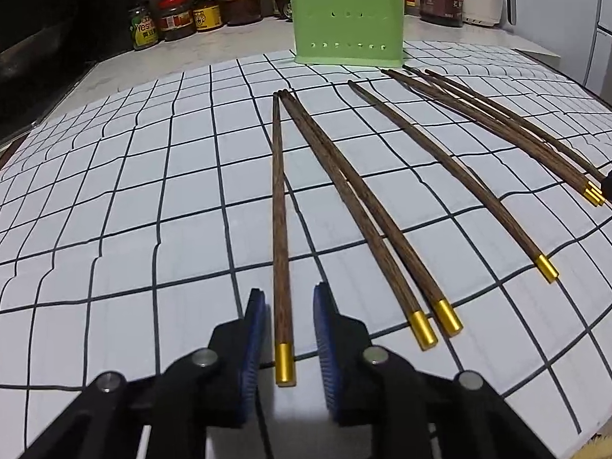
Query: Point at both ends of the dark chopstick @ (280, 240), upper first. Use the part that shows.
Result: (275, 93) and (285, 386)
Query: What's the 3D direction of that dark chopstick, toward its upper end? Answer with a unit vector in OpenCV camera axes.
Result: [-0.08, -0.72, 0.69]
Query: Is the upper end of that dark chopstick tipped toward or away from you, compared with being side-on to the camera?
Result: away from me
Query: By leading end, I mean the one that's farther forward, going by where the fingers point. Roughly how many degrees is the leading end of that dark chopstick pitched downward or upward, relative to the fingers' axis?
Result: upward by 30 deg
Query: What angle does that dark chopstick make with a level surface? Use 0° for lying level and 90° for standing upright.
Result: 1 deg
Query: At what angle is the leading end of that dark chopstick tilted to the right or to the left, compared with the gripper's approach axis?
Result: to the left by 2 deg
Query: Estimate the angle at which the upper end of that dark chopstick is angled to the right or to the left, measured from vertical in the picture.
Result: to the left by 2 deg
